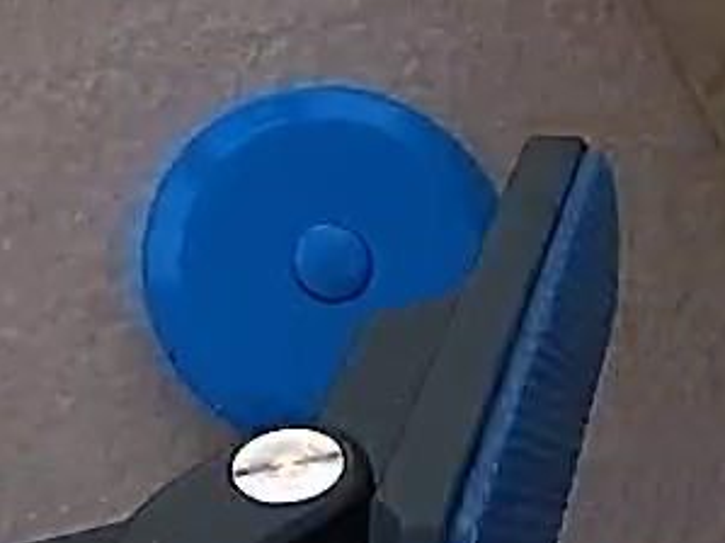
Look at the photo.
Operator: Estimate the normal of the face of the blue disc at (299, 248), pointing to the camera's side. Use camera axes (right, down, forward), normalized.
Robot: [0.04, -0.17, -0.98]
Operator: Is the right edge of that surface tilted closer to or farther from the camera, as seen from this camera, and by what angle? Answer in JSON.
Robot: {"direction": "none", "degrees": 0}
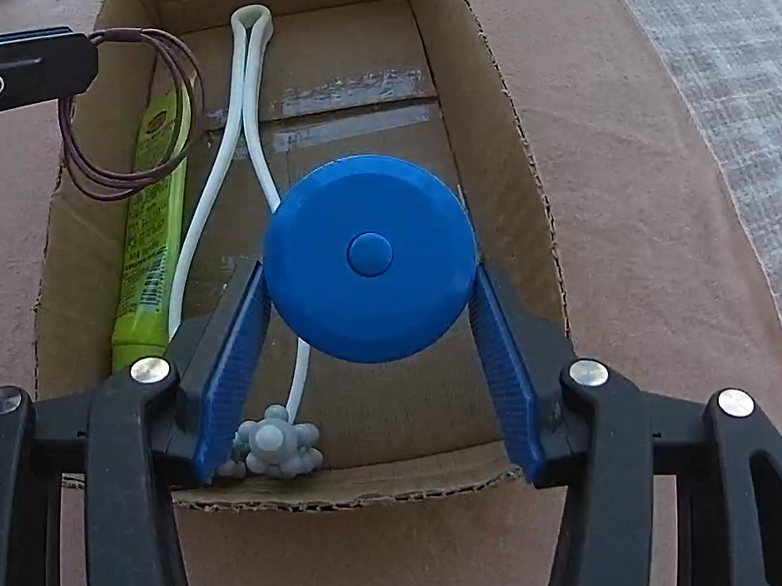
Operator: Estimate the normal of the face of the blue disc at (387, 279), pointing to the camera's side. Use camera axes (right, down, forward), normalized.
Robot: [-0.01, -0.04, -1.00]
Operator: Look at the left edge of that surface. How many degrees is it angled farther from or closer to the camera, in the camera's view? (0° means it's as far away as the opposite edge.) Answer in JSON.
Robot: {"direction": "farther", "degrees": 1}
